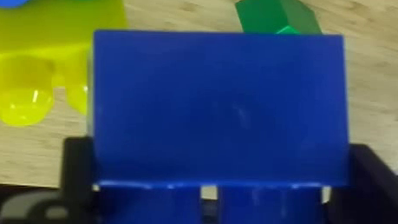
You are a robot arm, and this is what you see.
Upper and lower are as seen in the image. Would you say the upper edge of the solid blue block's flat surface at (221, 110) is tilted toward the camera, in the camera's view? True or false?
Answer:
False.
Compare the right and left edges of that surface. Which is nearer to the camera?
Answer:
Left.
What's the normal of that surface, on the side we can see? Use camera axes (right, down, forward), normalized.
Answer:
(0.21, -0.22, -0.95)
